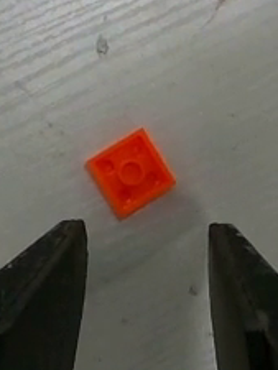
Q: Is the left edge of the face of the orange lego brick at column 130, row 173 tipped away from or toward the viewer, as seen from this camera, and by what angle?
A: 5° toward
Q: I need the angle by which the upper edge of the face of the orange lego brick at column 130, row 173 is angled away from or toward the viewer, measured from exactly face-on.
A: 0°
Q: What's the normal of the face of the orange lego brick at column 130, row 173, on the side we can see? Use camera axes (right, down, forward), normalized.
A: (0.09, 0.01, -1.00)
